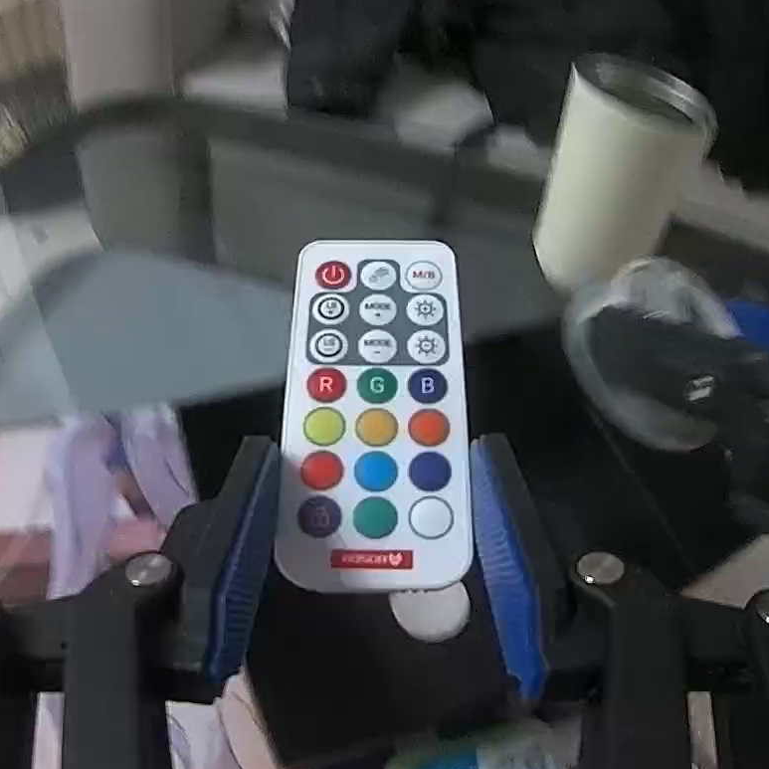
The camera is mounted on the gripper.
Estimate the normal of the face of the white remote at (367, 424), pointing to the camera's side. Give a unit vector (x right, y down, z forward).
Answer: (-0.03, -0.40, -0.92)
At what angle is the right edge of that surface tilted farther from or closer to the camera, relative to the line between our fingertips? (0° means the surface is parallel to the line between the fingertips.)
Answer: 3 degrees closer to the camera.
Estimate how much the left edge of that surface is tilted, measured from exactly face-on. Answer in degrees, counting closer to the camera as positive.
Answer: -3
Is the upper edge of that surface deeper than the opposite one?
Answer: Yes.
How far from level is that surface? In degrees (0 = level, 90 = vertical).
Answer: 20 degrees.
